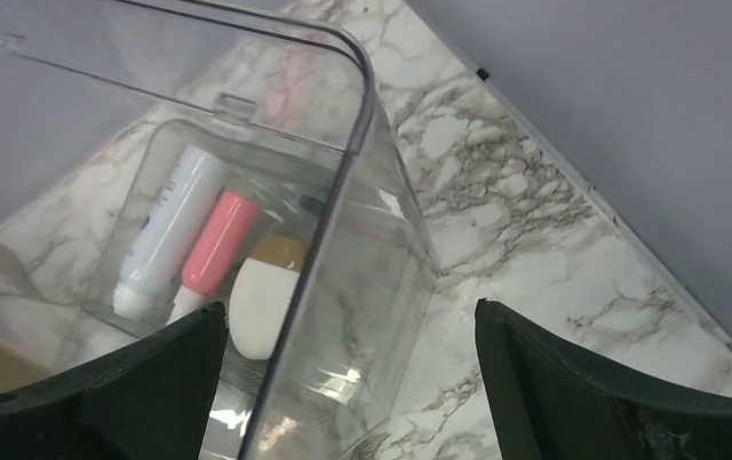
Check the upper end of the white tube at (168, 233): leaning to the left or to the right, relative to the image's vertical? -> to the right
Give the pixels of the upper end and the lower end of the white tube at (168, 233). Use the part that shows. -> (211, 155) and (124, 317)
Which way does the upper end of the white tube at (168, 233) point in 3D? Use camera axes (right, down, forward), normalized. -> [0.44, -0.89, 0.15]
